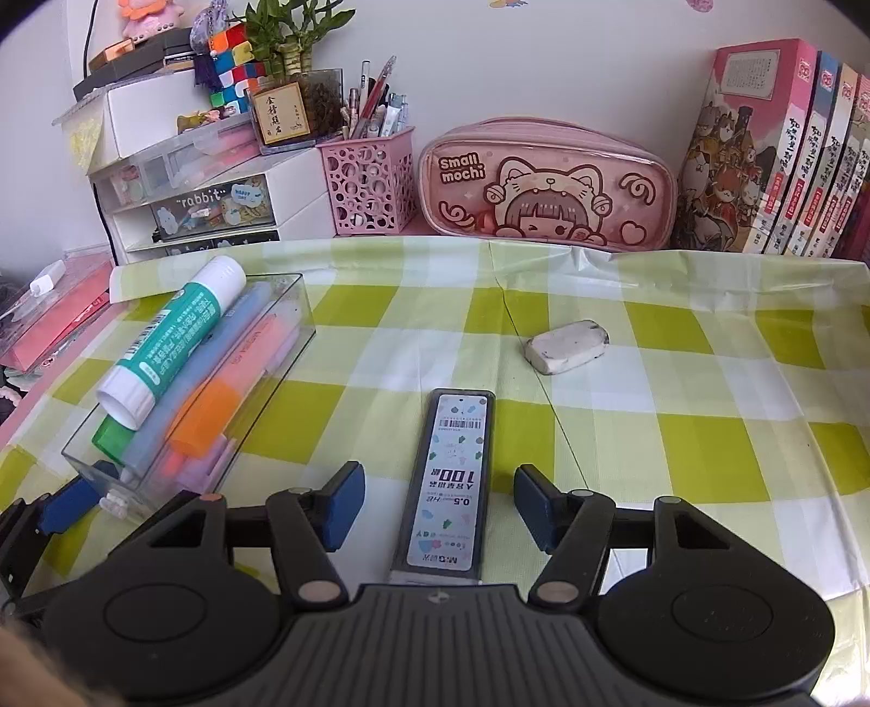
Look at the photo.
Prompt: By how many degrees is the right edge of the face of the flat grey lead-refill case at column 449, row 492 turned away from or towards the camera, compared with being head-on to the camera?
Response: 4° towards the camera.

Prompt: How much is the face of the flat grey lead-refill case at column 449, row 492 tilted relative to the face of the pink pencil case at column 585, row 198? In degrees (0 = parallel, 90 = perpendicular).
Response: 88°.

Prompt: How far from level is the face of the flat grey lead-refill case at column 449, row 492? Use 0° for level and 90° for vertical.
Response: 2°.

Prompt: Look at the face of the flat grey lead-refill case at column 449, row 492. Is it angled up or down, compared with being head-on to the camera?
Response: Up.

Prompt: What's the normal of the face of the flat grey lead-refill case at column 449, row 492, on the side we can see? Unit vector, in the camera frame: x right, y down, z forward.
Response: (-0.09, -0.79, -0.60)

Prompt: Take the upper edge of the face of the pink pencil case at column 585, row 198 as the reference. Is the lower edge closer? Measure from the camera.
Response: No.

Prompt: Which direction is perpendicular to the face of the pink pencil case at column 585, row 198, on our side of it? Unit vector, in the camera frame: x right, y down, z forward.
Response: (-0.15, 0.58, -0.80)

